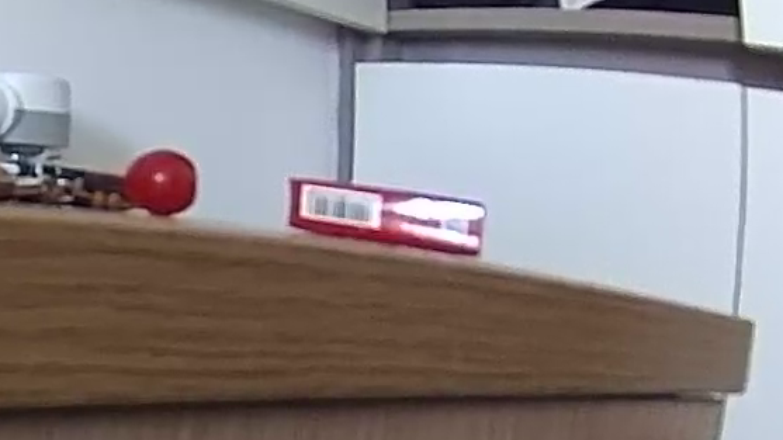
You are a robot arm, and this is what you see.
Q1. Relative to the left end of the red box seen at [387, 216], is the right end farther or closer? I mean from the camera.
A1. Closer.

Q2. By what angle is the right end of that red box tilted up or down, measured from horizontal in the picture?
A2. 8 deg down.

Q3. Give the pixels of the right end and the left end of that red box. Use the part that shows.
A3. [484, 231] and [289, 204]

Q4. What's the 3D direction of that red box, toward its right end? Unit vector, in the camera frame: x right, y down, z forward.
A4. x=0.98, y=0.09, z=-0.15

